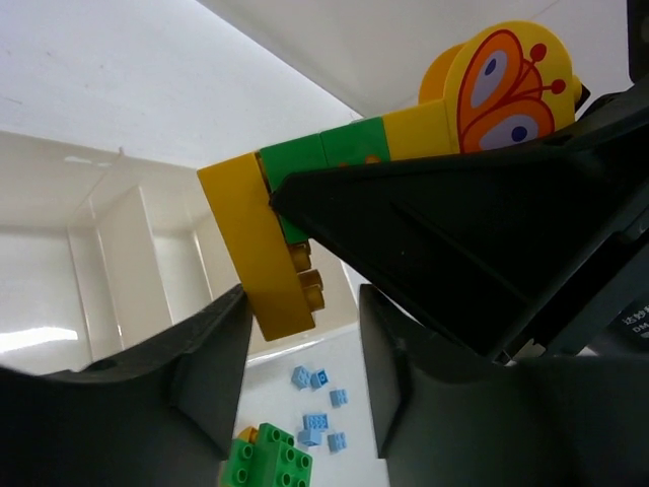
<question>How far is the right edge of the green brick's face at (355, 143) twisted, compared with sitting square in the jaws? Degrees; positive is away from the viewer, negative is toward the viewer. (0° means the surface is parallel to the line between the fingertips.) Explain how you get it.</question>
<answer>Normal (right, down, forward): (-0.04, 0.27, -0.96)
Line between the fingertips: (1.00, -0.01, -0.01)
Result: -2</answer>
